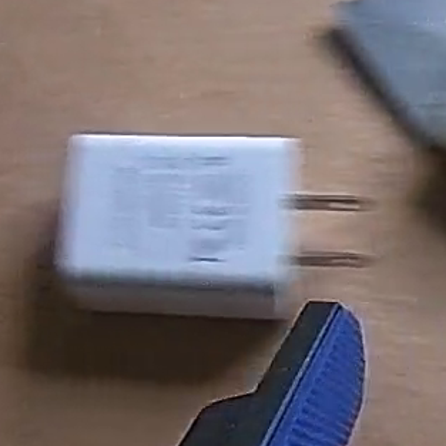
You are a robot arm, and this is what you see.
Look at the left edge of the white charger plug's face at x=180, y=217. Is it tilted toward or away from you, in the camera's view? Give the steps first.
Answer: Normal (right, down, forward): [-0.09, -0.35, -0.93]
Result: away from me
